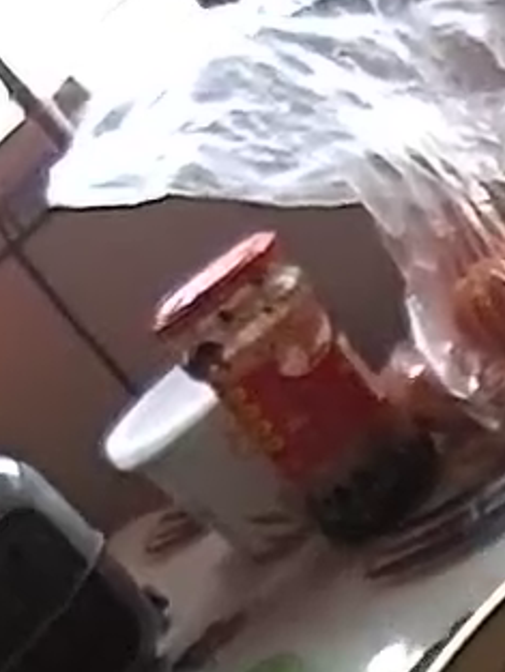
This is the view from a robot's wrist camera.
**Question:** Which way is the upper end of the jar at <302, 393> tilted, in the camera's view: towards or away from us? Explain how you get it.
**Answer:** Ends: upper <206, 263>; lower <398, 524>
Axis, lower to upper (right, down, forward): [-0.59, -0.79, -0.19]
Result: Towards

